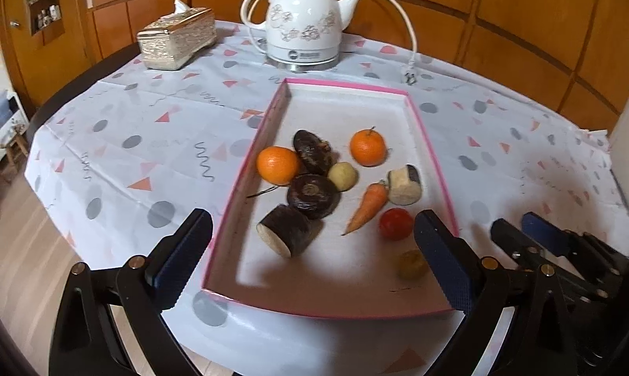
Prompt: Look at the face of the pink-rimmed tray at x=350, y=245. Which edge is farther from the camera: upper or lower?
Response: Upper

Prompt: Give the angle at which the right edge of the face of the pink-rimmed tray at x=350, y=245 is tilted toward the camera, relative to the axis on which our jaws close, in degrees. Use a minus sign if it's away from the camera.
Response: -3

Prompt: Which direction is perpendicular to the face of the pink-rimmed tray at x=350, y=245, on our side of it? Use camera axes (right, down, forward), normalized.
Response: x=0.06, y=-0.62, z=-0.79

